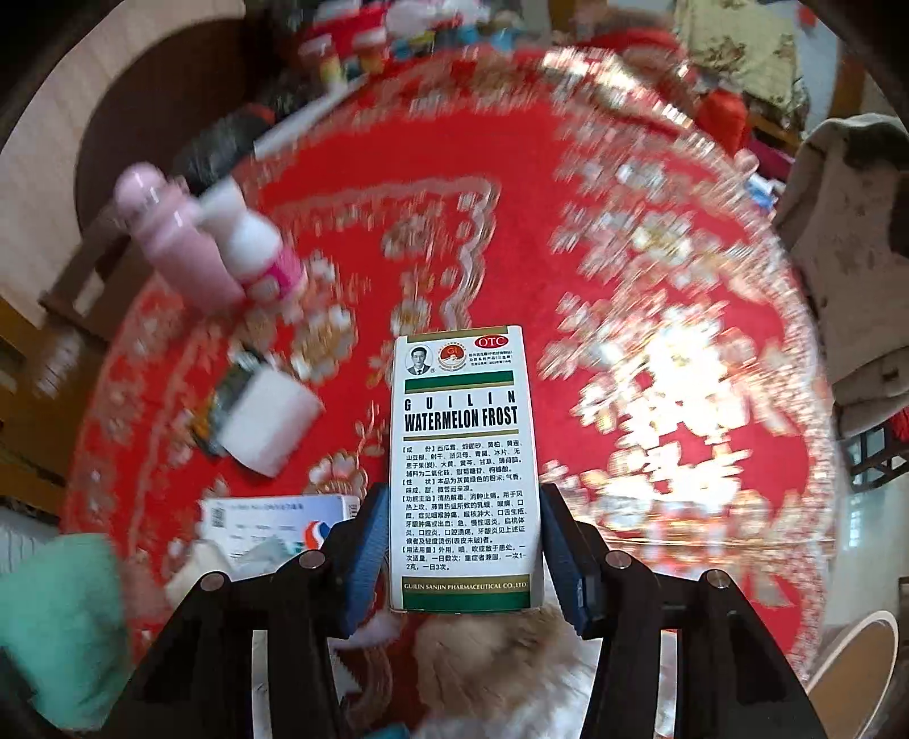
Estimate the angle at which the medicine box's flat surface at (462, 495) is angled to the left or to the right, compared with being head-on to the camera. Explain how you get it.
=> Normal (right, down, forward): [-0.15, -0.42, -0.90]
Result: Left by 7 degrees.
